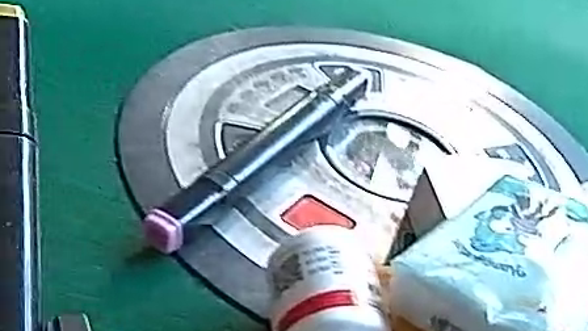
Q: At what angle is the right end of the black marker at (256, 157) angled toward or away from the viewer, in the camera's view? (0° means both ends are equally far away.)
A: away by 50°
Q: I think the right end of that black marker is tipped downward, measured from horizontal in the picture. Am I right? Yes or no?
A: no
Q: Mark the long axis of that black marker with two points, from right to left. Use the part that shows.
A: (367, 72) and (144, 238)
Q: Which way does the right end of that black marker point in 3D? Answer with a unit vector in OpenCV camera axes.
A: (0.51, -0.40, 0.76)
